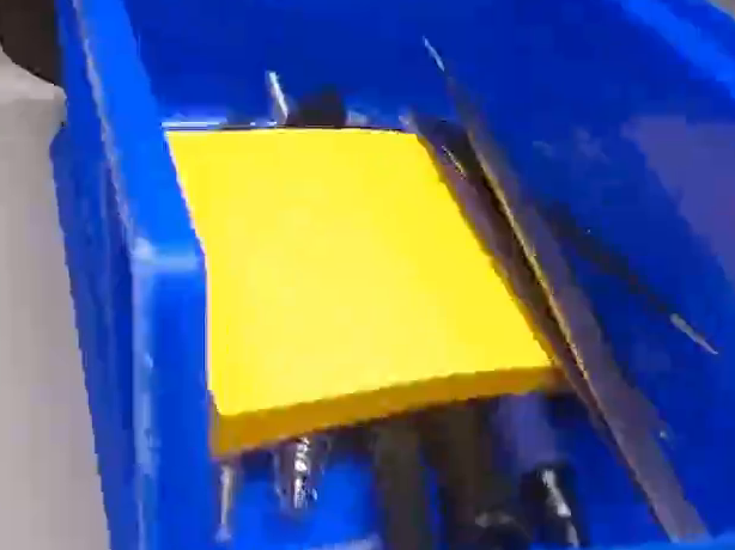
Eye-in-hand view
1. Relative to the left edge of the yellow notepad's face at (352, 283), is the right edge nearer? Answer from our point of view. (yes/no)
no
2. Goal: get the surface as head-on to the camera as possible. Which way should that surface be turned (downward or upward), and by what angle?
turn it 50 deg down
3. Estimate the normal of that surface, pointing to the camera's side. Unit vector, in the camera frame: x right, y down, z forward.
(0.21, -0.76, -0.62)
